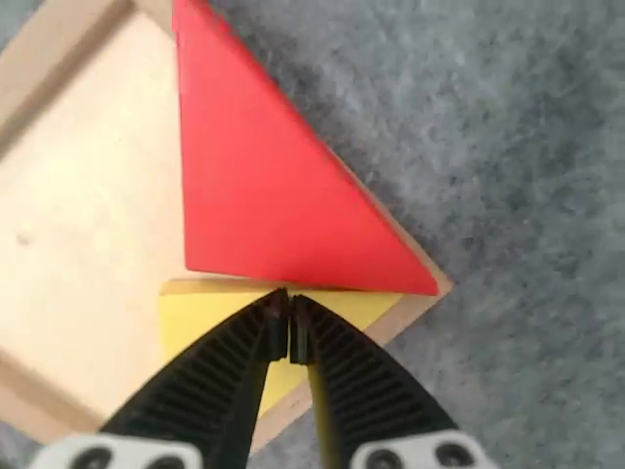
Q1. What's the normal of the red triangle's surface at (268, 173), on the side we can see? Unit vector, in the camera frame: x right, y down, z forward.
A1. [0.03, 0.43, -0.90]

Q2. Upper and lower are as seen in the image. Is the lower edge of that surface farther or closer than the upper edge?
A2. Farther.

